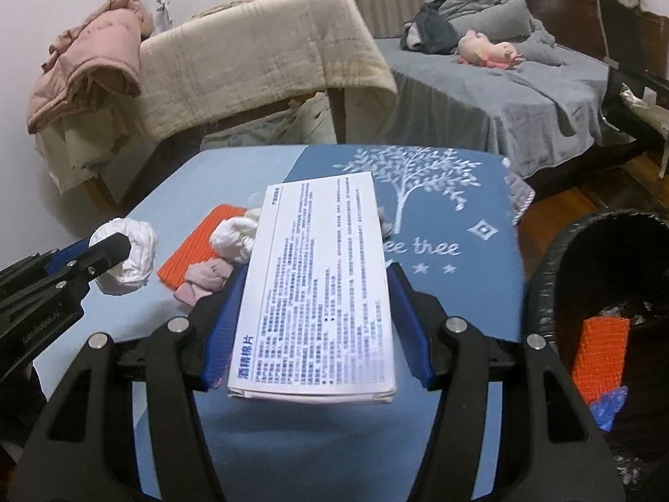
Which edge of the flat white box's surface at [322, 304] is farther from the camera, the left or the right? the left edge
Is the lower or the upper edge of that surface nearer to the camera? the lower edge
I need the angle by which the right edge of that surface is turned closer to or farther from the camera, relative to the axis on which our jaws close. 8 degrees closer to the camera
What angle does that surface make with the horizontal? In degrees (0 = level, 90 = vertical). 8 degrees
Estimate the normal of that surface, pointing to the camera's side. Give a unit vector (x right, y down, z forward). [-0.10, -0.58, -0.81]
